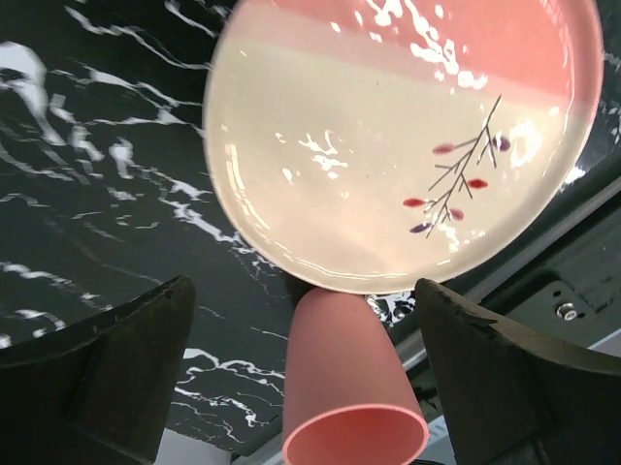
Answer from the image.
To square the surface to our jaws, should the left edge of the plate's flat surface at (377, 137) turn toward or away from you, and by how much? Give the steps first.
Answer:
Normal (right, down, forward): x=0.06, y=0.52, z=-0.85
Line between the fingertips: x=1.00, y=0.01, z=0.00
Result: Turn it away from me by 4°.
